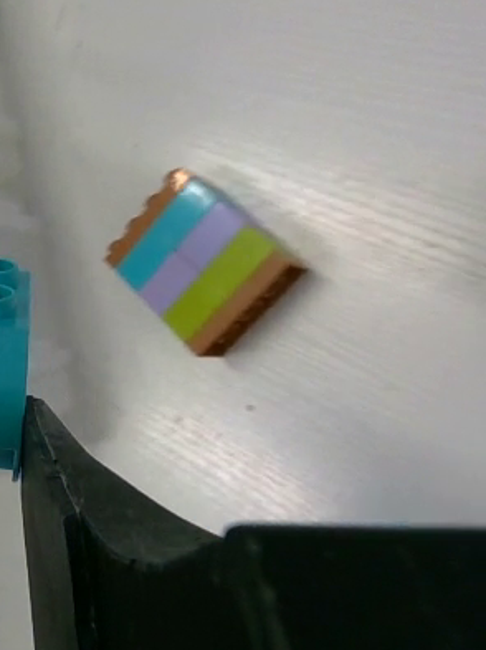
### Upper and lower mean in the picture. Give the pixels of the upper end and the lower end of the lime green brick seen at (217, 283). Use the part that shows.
(264, 232) and (173, 331)

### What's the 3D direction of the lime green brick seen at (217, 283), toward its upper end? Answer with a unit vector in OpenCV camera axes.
x=0.66, y=-0.71, z=-0.23

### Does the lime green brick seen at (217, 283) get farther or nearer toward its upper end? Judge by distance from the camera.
nearer

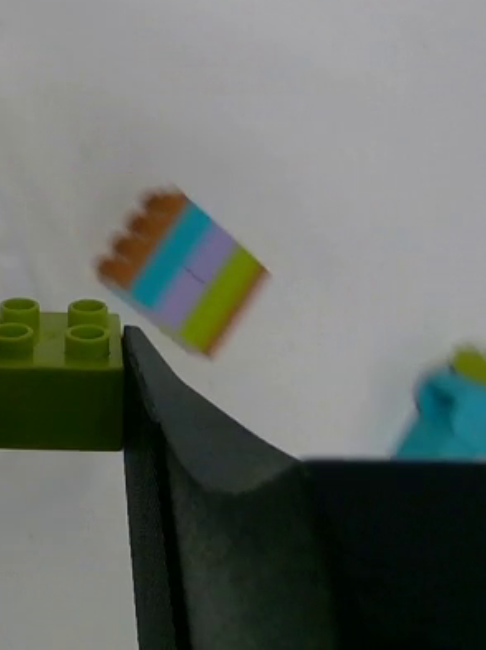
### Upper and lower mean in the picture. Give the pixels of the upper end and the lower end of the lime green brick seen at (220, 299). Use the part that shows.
(252, 254) and (189, 344)

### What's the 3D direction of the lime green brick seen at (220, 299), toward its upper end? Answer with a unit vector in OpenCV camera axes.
x=0.55, y=-0.81, z=0.20

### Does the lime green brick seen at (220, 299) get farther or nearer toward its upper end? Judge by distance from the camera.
farther

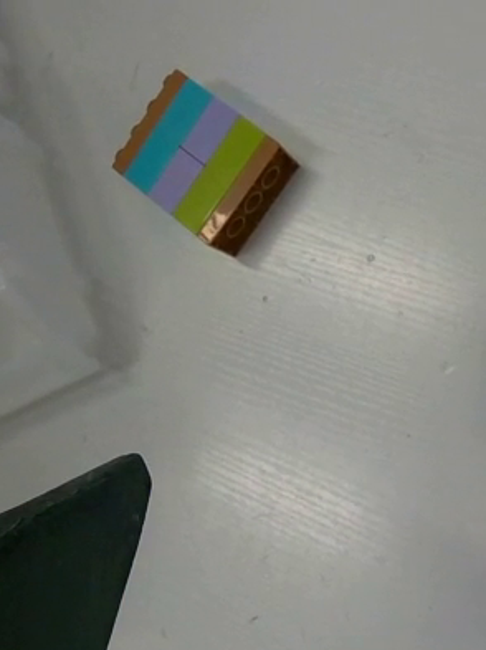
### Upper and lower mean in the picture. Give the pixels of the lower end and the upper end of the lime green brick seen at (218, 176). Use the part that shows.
(184, 226) and (253, 125)

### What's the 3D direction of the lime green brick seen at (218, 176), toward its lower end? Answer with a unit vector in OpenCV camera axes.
x=-0.57, y=0.80, z=0.17

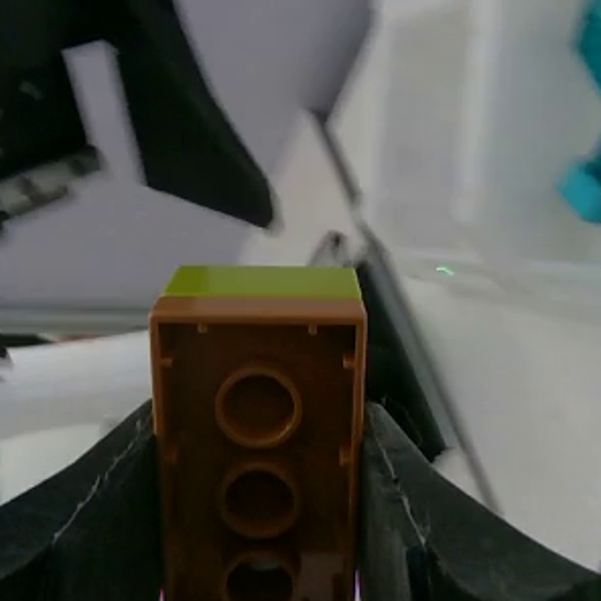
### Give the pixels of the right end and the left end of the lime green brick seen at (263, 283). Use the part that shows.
(360, 285) and (165, 282)

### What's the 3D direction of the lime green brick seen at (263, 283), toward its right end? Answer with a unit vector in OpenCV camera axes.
x=1.00, y=0.01, z=0.01

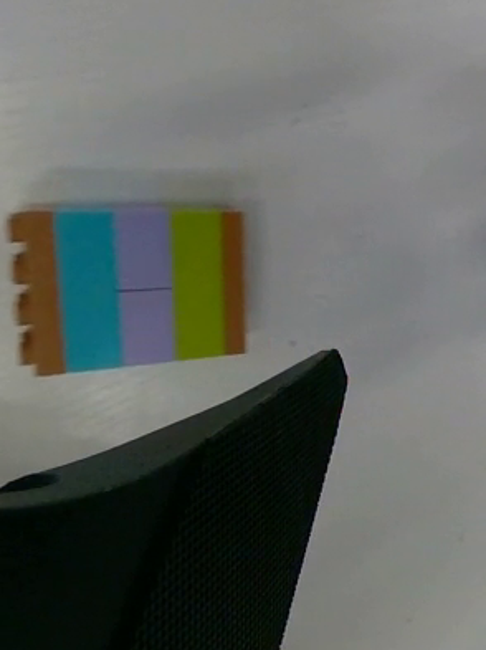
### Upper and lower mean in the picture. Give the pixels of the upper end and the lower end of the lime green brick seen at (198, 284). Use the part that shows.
(198, 210) and (199, 358)

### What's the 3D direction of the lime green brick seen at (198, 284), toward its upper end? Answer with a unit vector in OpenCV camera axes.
x=-0.01, y=-0.97, z=-0.25

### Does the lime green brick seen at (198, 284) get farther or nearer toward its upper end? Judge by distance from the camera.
nearer

